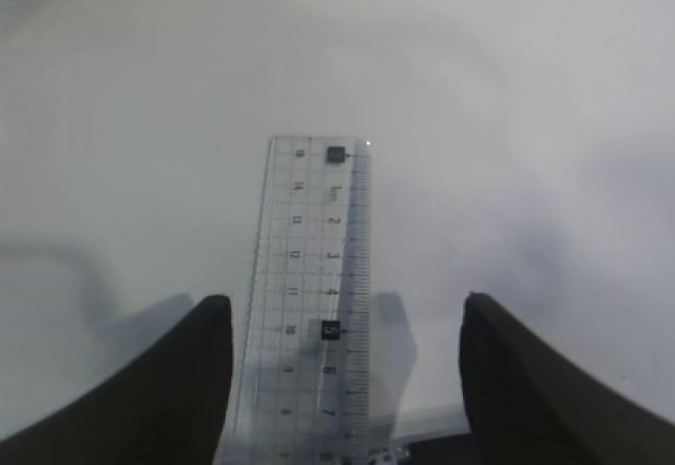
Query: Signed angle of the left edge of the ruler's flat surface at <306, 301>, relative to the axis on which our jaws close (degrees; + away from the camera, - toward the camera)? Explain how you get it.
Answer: Normal (right, down, forward): [0.06, -0.16, -0.98]
Line between the fingertips: [1.00, 0.01, 0.00]
Result: -4
